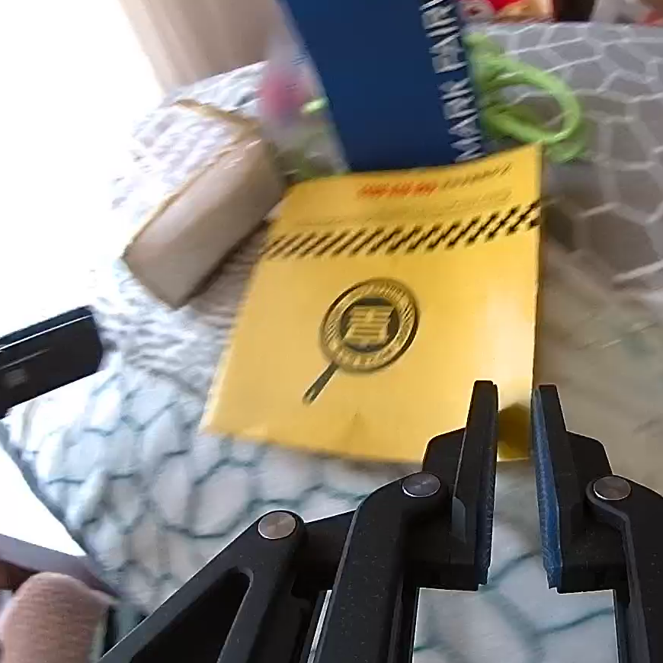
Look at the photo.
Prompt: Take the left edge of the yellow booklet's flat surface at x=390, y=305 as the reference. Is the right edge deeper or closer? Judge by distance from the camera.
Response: closer

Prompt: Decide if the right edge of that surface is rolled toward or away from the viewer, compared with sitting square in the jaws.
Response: toward the viewer

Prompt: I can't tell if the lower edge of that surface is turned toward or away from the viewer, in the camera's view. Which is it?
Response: toward the viewer

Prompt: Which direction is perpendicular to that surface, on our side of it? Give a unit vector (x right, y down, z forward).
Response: [-0.53, -0.43, -0.73]

